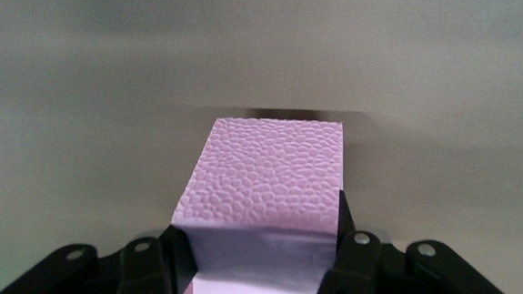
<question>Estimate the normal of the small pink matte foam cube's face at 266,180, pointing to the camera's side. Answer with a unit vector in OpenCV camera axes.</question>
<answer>x=-0.07, y=-0.72, z=-0.69</answer>
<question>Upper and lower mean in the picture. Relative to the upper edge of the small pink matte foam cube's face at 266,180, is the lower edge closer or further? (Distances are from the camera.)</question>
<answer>closer</answer>
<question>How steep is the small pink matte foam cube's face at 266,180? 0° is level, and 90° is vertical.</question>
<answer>79 degrees</answer>
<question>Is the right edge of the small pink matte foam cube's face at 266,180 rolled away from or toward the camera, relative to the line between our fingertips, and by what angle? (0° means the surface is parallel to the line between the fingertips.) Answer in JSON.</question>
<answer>{"direction": "toward", "degrees": 1}</answer>
